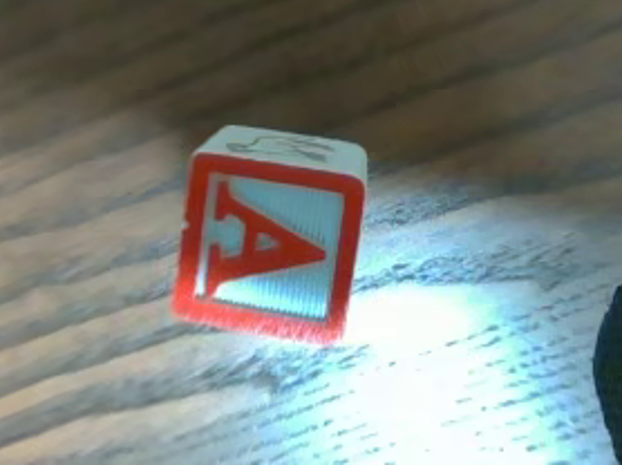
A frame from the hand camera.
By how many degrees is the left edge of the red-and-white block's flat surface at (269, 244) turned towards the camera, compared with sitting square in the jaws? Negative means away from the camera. -7
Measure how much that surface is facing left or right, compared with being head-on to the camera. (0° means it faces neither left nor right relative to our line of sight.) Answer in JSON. {"direction": "left", "degrees": 7}
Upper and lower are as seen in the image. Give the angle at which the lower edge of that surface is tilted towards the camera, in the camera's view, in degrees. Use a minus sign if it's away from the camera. -17
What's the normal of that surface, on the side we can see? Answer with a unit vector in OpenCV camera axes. [-0.06, 0.28, -0.96]
